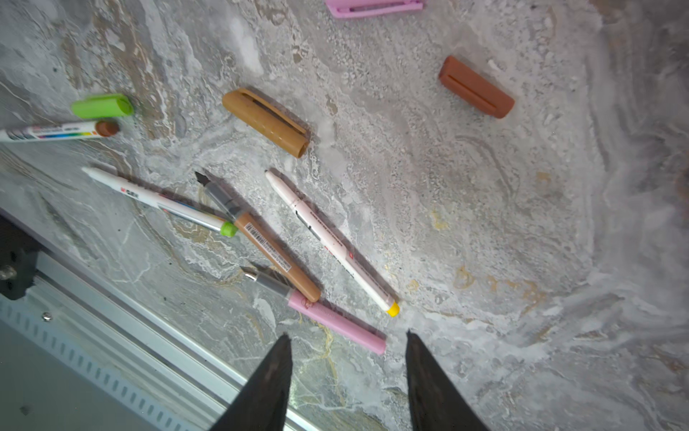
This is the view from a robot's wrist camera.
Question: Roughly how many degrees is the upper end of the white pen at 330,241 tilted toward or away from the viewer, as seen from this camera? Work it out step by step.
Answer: Ends: upper 266,170; lower 396,314
Axis, lower to upper (right, down, forward): [-0.69, -0.72, -0.06]
Result: toward the viewer by 6°

